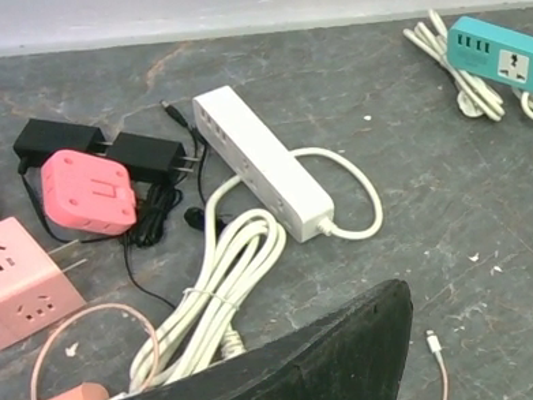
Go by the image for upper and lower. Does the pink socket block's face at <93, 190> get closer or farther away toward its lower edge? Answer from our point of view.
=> closer
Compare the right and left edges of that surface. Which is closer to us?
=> the left edge
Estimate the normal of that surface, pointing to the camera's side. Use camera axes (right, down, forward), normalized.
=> [0.57, -0.54, -0.62]
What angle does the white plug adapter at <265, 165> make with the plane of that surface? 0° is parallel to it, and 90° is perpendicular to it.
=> 12°
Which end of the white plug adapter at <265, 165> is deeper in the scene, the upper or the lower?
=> the upper end
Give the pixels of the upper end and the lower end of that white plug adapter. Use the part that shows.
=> <203, 93> and <322, 231>
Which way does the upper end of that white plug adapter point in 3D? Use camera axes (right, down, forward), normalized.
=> [-0.53, -0.70, 0.47]
